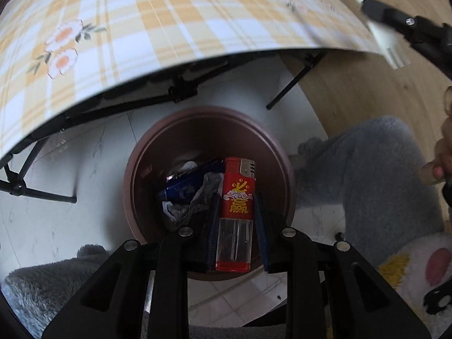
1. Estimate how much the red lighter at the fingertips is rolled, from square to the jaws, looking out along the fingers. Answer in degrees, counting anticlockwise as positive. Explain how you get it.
Ends: upper (x=238, y=157); lower (x=234, y=271)
Axis, lower to upper (right, down, forward): (0.06, -0.96, 0.29)
Fingers: (0.04, -0.36, 0.93)
Result: -3
